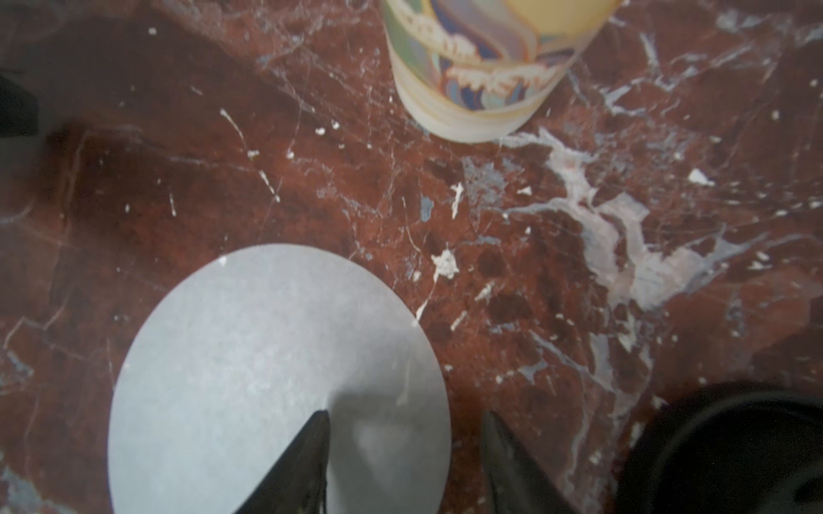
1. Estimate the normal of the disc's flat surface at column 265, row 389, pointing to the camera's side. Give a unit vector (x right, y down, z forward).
(-0.02, -0.13, -0.99)
